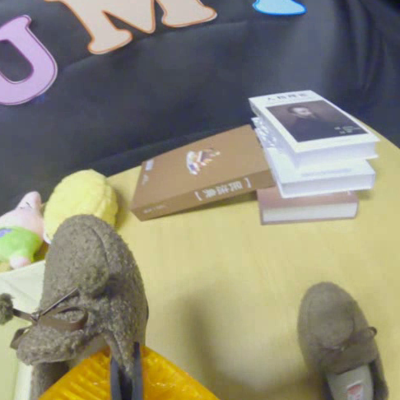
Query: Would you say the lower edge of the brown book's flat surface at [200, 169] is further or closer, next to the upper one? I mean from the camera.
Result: closer
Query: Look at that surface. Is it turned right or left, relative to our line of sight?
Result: left
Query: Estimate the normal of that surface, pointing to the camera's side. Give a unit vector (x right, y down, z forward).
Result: x=-0.39, y=-0.67, z=-0.64
